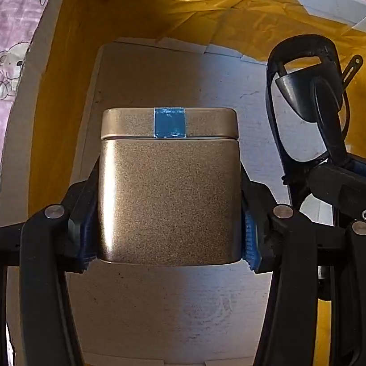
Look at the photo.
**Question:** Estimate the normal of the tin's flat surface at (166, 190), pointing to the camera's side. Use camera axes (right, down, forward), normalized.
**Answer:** x=0.07, y=0.01, z=-1.00

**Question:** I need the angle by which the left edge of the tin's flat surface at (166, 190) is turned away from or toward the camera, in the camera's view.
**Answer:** toward the camera by 1°

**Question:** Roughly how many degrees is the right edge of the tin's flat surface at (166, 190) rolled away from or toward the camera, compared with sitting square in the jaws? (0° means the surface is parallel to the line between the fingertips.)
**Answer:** 0°

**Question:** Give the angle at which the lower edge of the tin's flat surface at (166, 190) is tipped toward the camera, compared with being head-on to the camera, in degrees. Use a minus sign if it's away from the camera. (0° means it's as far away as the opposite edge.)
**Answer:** -2

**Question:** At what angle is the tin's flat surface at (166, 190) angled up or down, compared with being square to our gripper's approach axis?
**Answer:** up by 34°

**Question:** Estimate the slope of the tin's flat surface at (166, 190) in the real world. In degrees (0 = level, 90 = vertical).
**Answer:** 4°

